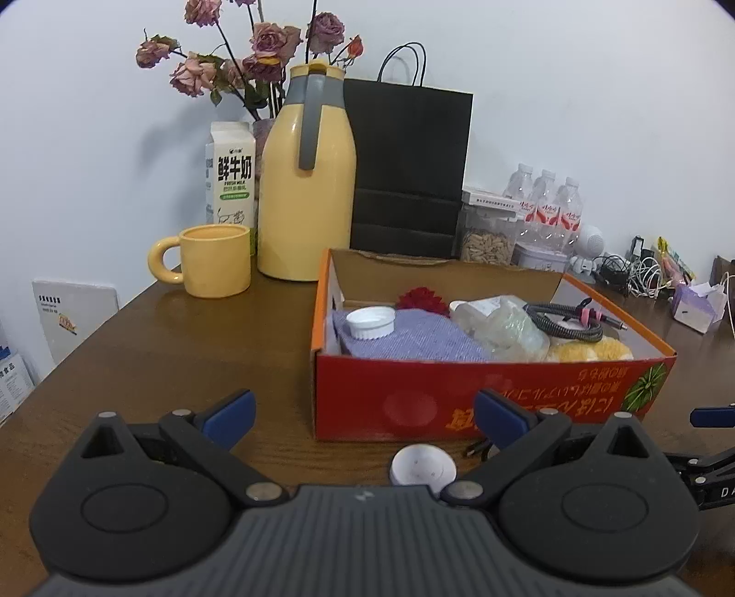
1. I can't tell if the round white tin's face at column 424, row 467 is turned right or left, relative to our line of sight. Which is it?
right
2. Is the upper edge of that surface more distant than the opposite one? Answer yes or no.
yes
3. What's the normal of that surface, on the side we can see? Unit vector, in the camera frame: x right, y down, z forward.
x=0.09, y=-0.91, z=-0.40
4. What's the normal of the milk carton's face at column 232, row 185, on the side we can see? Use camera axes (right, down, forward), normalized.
x=0.56, y=0.34, z=-0.76
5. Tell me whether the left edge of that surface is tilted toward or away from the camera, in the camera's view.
toward the camera
